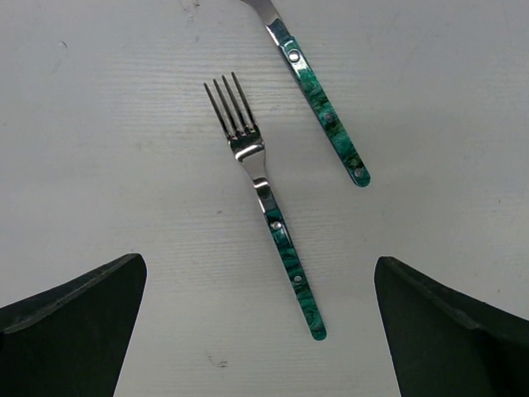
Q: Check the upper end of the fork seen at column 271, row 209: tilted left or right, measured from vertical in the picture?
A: left
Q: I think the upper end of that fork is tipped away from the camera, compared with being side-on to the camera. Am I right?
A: no
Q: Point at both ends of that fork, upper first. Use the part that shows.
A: column 220, row 76 and column 321, row 339
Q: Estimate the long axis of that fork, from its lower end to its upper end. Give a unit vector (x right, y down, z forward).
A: (-0.36, -0.93, -0.11)
